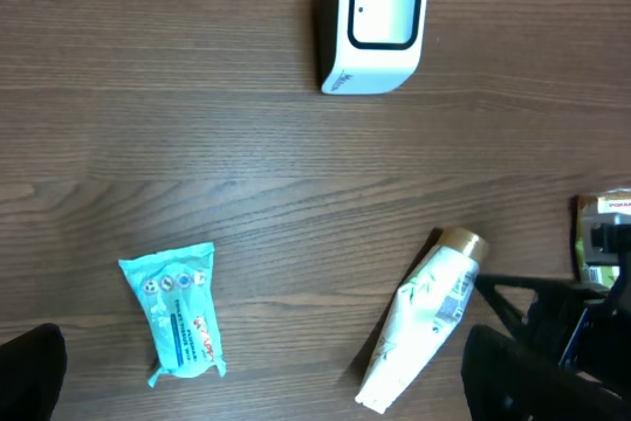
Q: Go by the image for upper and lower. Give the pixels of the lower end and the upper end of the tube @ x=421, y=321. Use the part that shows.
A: x=370, y=412 and x=470, y=232
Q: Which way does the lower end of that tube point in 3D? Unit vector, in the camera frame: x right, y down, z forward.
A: x=-0.50, y=0.85, z=-0.15
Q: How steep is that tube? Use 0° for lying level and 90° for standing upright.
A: 4°
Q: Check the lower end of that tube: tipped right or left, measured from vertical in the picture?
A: Left
